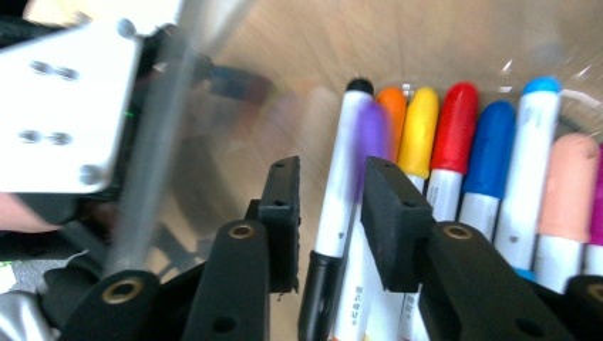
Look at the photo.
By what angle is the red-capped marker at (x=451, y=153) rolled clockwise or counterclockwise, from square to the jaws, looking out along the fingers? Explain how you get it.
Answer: Ends: upper (x=465, y=82); lower (x=437, y=220)
Axis, lower to upper (right, down, forward): [0.24, -0.97, 0.08]
Fingers: [-0.01, -0.31, 0.95]
Result: clockwise by 15°
